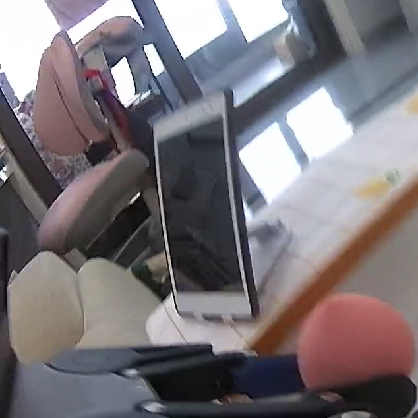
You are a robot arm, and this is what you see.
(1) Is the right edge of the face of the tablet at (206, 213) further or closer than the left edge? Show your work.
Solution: Normal (right, down, forward): [-0.79, 0.11, -0.60]
Result: closer
